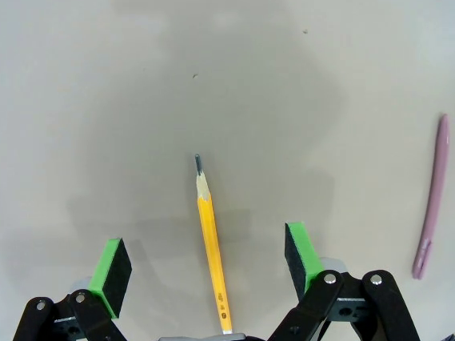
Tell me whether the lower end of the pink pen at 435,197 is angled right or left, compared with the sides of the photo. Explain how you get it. Ends: lower 415,278; upper 444,113
Result: left
